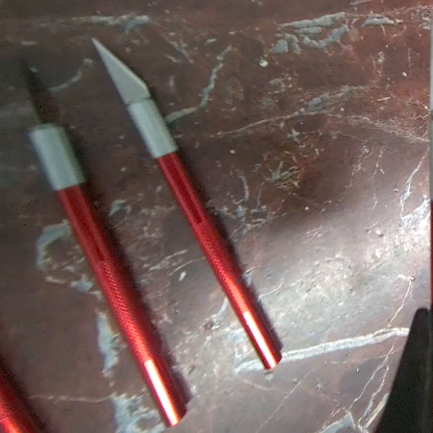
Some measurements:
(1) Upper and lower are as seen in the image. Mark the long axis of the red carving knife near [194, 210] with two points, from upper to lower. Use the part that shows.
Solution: [106, 37] and [275, 366]
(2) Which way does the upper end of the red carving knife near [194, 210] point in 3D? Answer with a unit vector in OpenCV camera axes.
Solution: [-0.45, -0.88, -0.15]
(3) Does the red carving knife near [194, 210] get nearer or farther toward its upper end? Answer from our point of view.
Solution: Nearer
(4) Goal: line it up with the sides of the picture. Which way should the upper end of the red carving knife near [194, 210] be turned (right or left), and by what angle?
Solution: Turn it right by 27 deg
